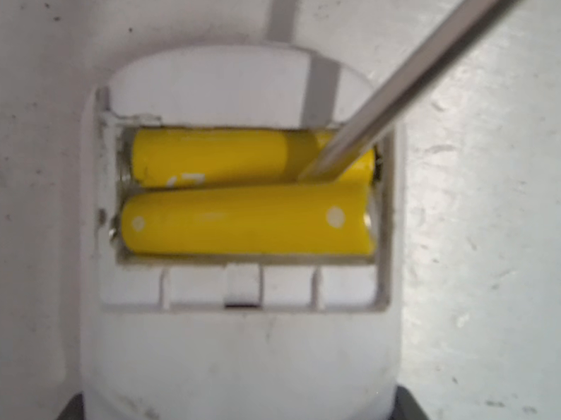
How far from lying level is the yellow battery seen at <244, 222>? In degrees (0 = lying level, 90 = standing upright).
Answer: 2 degrees
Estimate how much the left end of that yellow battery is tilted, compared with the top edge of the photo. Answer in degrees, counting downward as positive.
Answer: 0
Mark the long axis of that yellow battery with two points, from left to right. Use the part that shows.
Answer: <119, 223> and <372, 222>
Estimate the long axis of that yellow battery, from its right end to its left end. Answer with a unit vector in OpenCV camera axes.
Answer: (-1.00, 0.02, -0.07)
